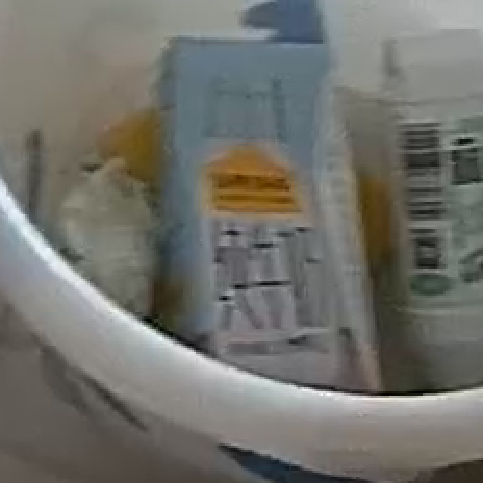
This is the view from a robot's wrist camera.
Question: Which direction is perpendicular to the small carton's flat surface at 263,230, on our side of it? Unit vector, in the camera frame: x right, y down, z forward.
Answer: [0.25, -0.37, -0.90]

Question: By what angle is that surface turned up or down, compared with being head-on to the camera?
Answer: 23° up.

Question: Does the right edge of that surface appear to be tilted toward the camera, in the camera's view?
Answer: No.

